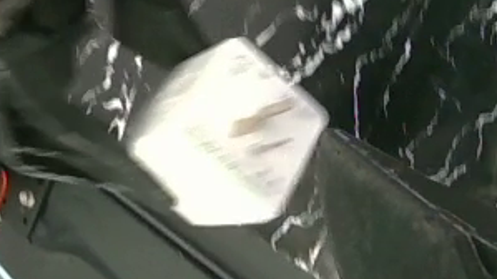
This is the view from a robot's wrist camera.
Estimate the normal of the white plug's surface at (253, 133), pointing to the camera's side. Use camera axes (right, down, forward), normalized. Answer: (0.53, -0.14, -0.83)
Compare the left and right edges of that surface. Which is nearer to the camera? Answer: Left
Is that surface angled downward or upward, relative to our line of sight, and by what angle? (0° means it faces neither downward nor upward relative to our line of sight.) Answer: 10° up
